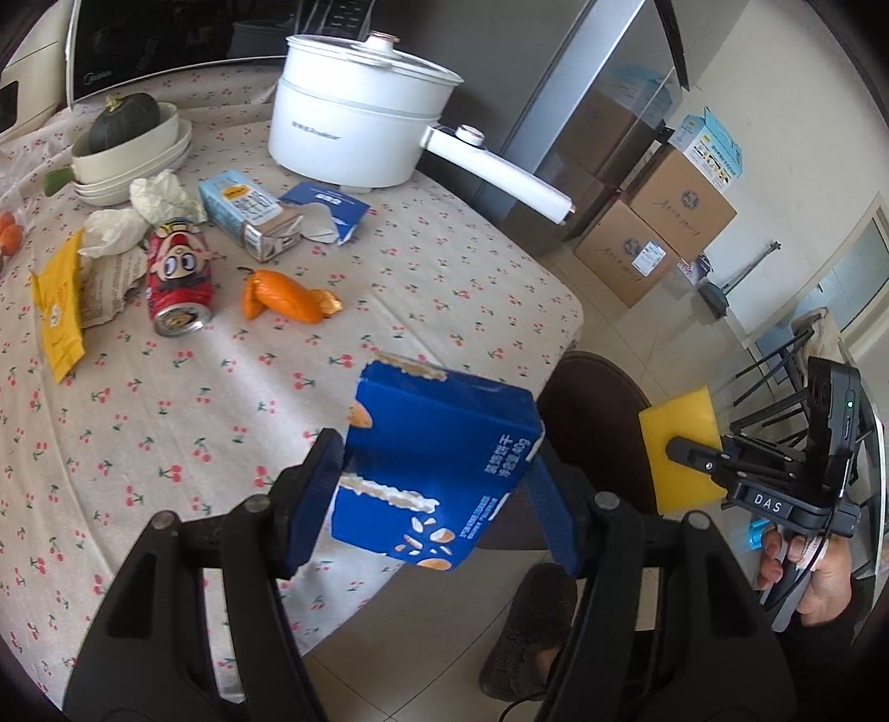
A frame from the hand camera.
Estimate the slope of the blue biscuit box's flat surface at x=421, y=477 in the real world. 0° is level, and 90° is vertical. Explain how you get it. Normal (right, down, forward): (-0.05, 0.31, -0.95)
Up: (0.38, -0.51, -0.78)
Result: 56°
